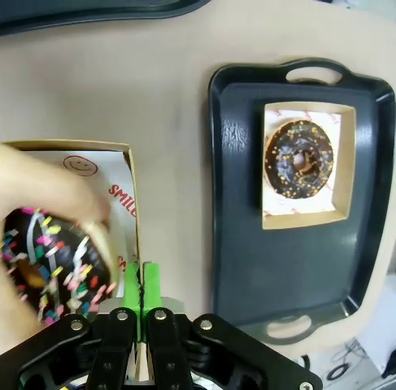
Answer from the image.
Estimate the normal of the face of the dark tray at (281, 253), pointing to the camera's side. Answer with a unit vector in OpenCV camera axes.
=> x=0.19, y=0.30, z=-0.93
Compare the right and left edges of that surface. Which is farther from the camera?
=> right
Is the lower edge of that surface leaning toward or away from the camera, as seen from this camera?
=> away
